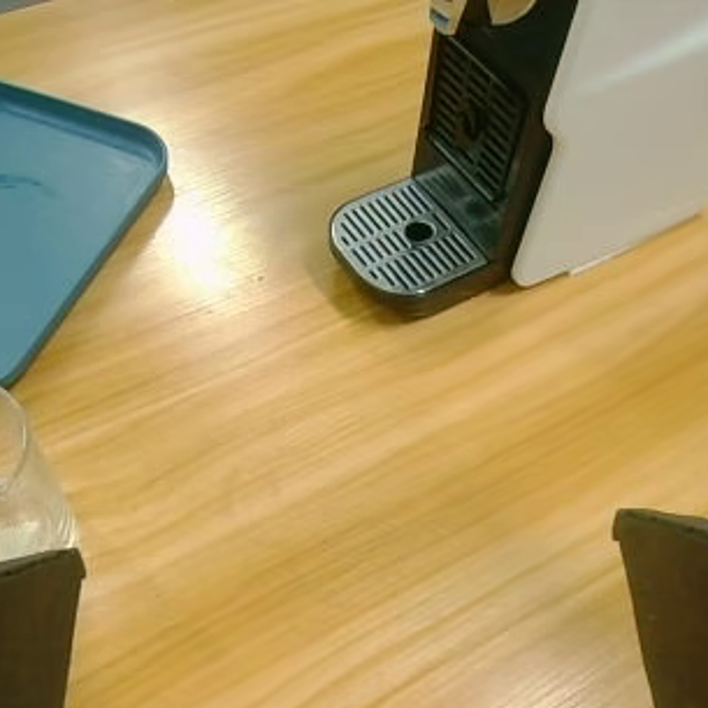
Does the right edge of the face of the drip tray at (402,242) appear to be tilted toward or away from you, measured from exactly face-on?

away

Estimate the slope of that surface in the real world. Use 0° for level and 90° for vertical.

0 degrees

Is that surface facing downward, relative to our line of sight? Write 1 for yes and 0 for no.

0

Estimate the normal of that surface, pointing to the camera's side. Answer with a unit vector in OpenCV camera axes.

[0.09, -0.66, -0.75]

